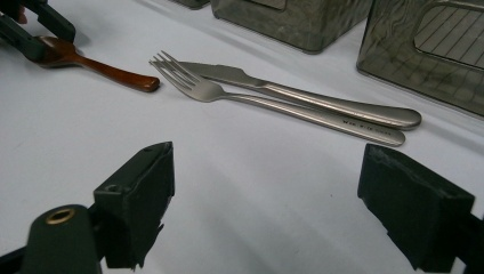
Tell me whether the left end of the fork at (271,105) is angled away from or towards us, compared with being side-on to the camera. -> Away.
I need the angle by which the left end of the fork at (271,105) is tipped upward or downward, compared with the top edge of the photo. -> Up by 14°.
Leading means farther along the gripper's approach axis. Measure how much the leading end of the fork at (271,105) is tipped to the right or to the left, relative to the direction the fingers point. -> Left by 63°.
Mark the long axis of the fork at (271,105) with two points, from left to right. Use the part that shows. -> (147,74) and (405,139)
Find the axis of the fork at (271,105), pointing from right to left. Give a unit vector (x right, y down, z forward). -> x=-0.89, y=-0.28, z=0.37
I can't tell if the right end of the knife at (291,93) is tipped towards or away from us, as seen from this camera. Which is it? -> Towards.
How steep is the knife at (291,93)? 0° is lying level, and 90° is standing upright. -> 0°.
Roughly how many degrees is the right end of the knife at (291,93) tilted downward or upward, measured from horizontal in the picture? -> Down by 15°.
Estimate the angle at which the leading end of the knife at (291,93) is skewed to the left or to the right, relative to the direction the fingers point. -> Left by 60°.
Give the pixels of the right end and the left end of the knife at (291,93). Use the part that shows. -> (418,127) and (179,63)
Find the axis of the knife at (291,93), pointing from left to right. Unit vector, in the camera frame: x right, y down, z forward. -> x=0.86, y=0.32, z=-0.41
